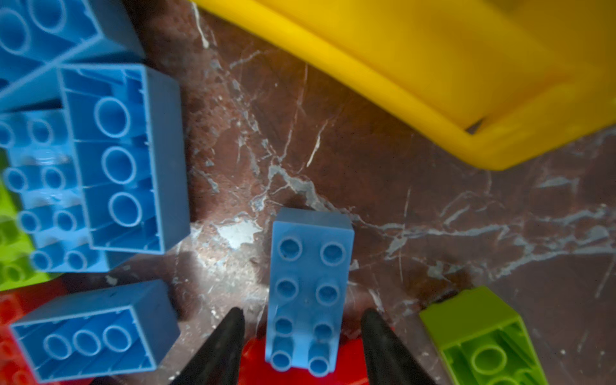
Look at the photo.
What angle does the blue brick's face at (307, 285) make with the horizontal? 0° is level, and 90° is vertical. 3 degrees
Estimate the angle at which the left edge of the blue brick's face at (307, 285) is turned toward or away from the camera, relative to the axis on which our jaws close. Away from the camera by 4 degrees
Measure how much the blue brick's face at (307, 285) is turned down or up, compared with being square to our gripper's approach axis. Up by 17 degrees
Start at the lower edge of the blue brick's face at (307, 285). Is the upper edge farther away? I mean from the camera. Nope
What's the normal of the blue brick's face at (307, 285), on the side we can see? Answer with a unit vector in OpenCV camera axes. (-0.04, 0.16, -0.99)
